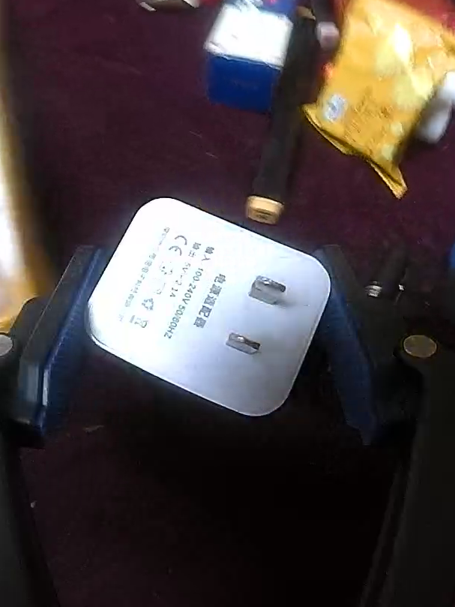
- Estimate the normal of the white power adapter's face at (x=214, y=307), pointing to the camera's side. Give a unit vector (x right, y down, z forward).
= x=0.08, y=-0.19, z=-0.98
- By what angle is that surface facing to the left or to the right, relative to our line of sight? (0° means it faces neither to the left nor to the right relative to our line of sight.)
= to the right by 3 deg
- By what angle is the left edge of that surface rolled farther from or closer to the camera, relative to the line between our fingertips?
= closer to the camera by 1 deg
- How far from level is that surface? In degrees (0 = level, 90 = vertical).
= 6 deg
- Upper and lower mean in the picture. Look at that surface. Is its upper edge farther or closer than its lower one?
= farther
